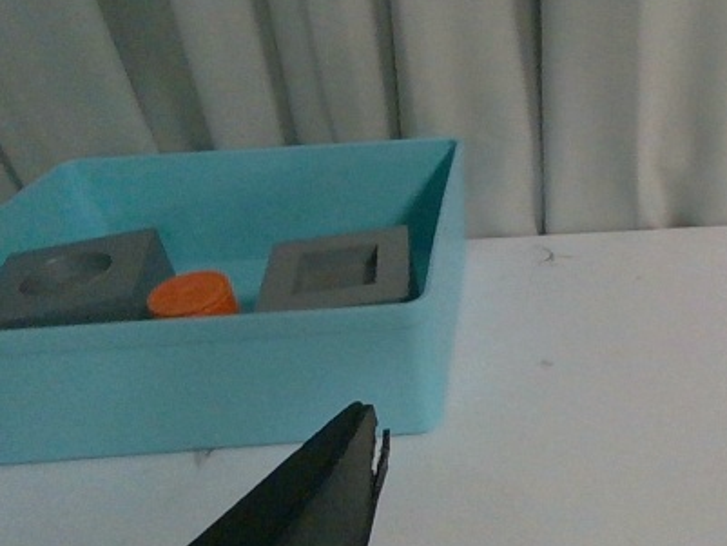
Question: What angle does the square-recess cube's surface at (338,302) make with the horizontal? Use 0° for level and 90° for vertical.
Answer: 2°

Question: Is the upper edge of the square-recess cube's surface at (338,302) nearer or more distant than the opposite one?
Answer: more distant

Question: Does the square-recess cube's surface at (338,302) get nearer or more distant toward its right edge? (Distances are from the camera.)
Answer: nearer

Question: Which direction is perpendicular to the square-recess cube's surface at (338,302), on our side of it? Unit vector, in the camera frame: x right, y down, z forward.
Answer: [-0.20, -0.82, -0.54]

